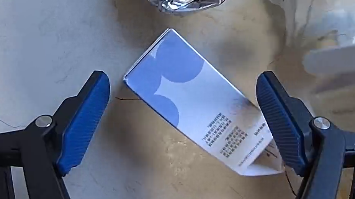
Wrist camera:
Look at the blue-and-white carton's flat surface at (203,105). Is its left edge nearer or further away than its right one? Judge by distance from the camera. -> nearer
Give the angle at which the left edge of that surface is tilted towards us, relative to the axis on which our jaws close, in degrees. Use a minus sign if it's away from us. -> 8
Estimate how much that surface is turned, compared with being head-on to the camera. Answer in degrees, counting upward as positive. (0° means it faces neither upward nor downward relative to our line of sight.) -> -12
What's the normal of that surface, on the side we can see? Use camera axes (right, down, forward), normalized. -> (0.15, 0.19, -0.97)
